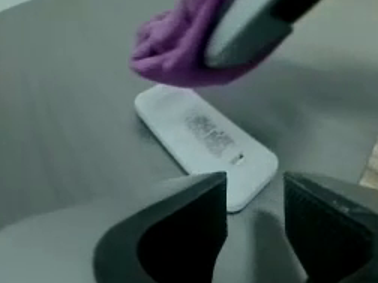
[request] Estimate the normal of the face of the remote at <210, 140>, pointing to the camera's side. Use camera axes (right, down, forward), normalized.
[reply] (-0.12, -0.56, -0.82)
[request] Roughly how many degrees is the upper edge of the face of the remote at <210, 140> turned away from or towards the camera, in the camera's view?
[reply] away by 34°
